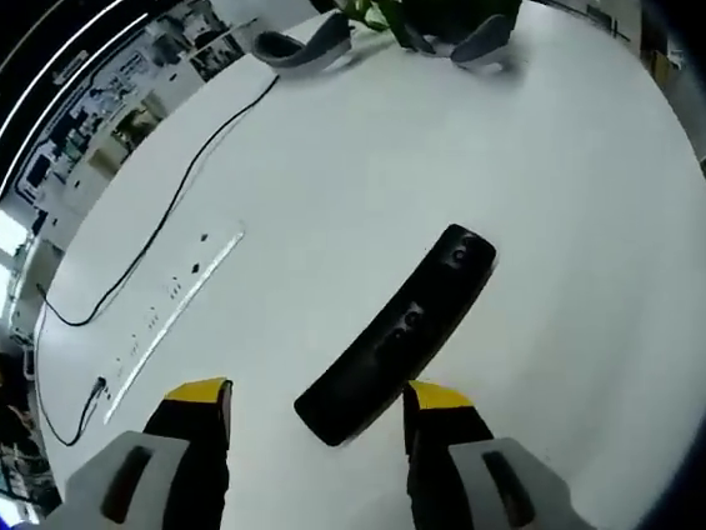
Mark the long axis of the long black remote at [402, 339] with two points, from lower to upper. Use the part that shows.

[311, 432] and [479, 234]

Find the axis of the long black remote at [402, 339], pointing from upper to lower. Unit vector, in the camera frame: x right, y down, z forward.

[-0.65, 0.74, -0.16]

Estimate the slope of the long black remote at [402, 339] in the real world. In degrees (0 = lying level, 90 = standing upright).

0°.

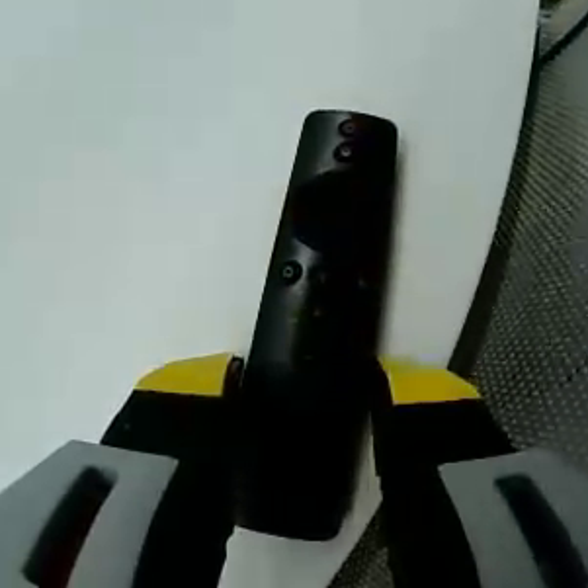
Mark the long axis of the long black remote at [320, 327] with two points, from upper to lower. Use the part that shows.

[351, 112] and [281, 536]

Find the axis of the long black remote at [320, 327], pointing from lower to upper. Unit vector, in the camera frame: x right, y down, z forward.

[0.17, -0.98, 0.13]

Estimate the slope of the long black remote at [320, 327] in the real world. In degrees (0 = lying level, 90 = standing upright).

5°.

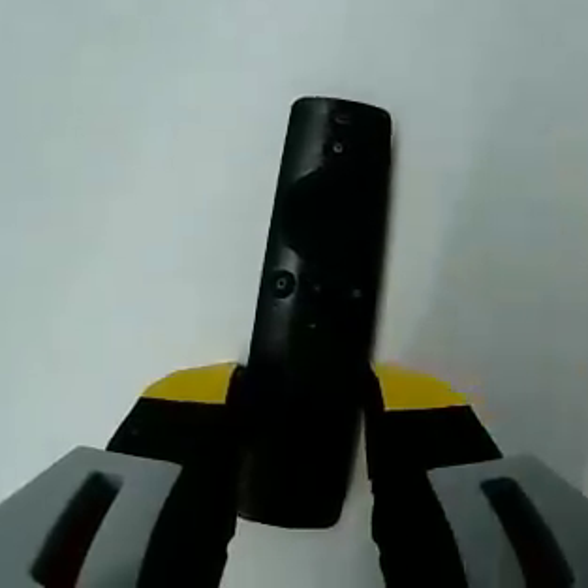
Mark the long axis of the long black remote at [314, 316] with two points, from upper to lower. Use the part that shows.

[339, 99] and [284, 527]

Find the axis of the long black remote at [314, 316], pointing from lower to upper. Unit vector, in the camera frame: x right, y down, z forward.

[0.13, -0.99, 0.01]

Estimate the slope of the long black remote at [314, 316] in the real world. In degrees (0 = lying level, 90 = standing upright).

1°.

